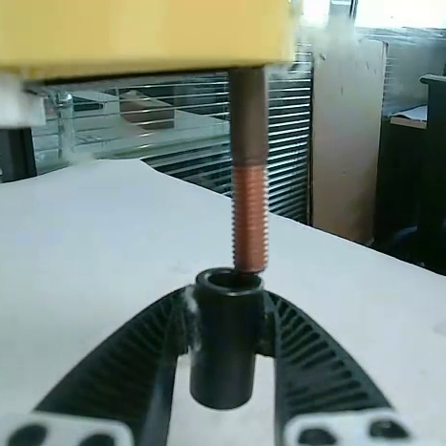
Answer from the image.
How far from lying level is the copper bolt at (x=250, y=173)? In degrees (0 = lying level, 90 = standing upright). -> 79 deg
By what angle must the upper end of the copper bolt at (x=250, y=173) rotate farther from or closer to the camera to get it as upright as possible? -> Turn it 10 deg closer to the camera
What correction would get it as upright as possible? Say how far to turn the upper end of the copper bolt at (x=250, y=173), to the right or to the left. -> Turn it 4 deg right
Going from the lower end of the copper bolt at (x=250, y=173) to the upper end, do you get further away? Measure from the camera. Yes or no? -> No
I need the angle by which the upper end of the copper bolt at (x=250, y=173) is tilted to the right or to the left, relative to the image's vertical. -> 0 deg
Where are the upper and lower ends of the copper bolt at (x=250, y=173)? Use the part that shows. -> (x=249, y=67) and (x=251, y=272)
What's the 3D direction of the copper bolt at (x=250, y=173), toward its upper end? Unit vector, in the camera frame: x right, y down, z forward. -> [-0.02, -0.97, -0.24]
